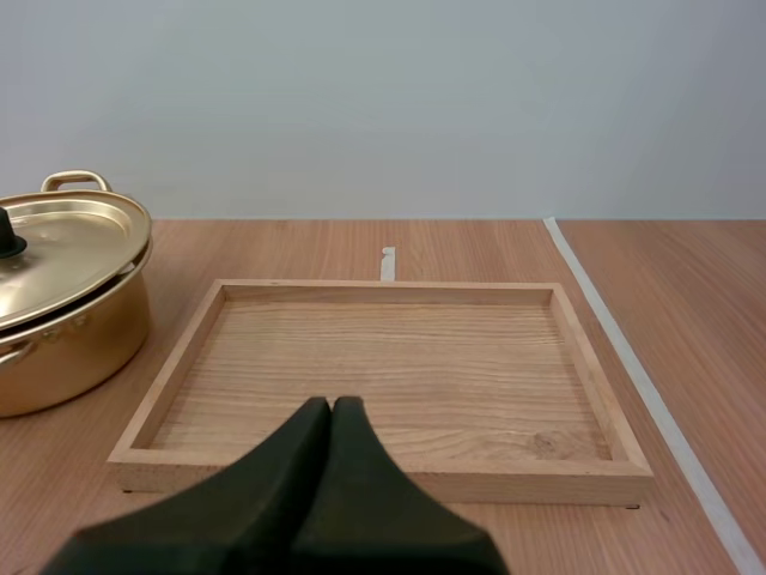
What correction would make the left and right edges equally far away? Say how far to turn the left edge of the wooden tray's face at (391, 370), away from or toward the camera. 0°
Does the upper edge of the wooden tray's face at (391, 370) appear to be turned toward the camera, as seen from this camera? no
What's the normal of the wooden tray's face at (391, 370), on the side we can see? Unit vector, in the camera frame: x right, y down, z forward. [-0.01, -0.82, -0.58]
